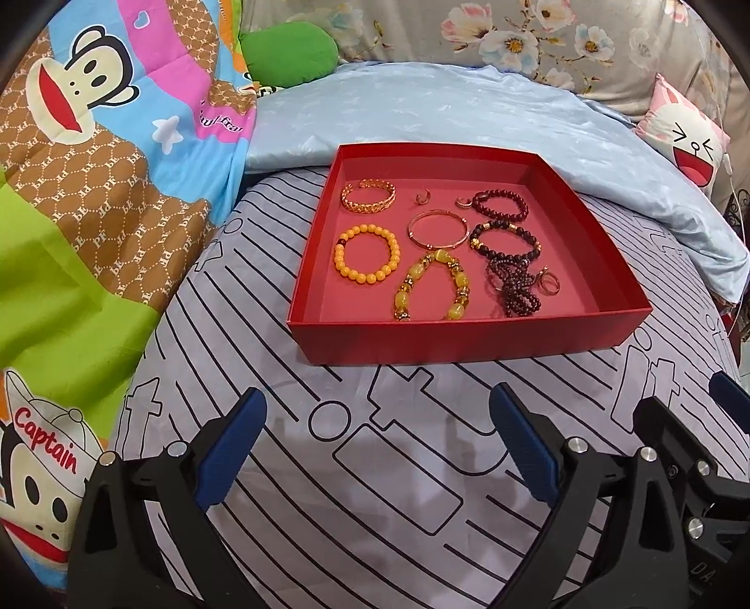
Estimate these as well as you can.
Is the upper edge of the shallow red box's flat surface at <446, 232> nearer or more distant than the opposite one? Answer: More distant
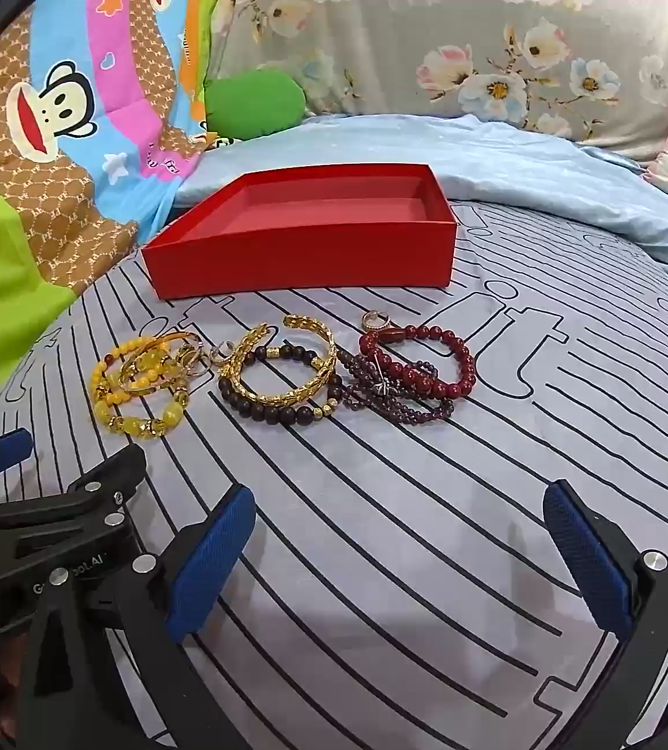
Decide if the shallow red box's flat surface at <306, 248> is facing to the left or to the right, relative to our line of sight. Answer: Left
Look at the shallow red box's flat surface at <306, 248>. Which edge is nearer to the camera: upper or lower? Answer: Upper
